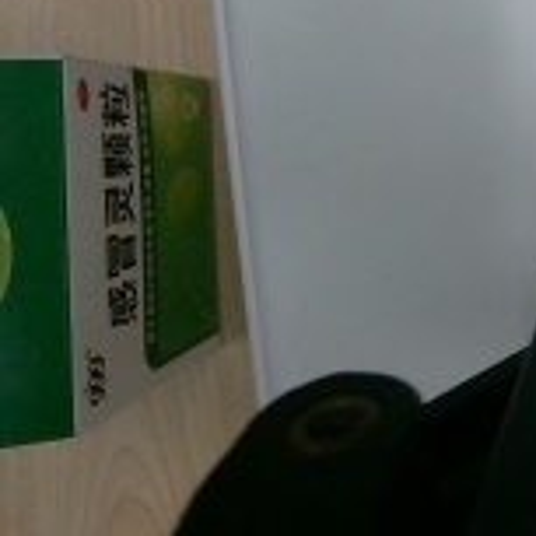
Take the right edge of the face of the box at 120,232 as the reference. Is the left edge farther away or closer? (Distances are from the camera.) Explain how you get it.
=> Normal (right, down, forward): [0.94, -0.03, -0.33]
Result: Closer.
